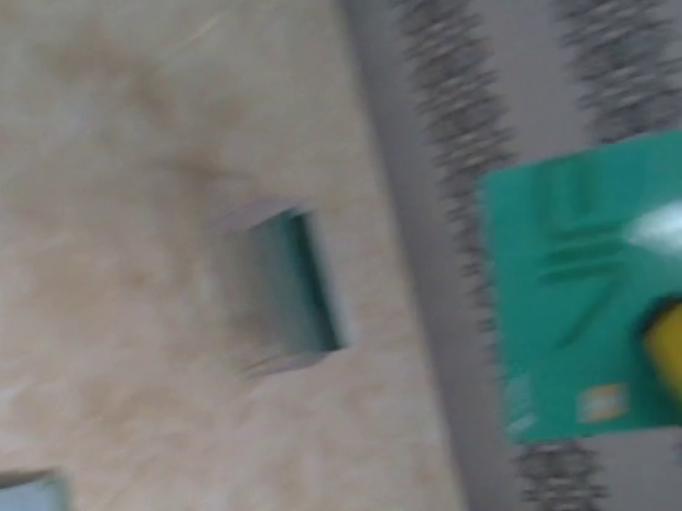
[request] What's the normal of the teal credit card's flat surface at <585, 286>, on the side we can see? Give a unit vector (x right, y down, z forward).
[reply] (-0.08, 0.12, -0.99)
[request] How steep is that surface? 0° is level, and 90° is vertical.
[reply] 71 degrees.
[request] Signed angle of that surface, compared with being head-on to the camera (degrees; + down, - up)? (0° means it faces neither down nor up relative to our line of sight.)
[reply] 10
